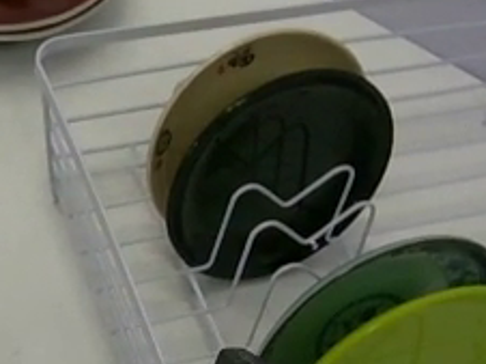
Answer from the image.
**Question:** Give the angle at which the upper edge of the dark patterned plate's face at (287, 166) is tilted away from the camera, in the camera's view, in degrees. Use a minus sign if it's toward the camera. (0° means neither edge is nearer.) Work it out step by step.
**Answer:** Normal (right, down, forward): (0.40, 0.47, -0.79)
Result: -31

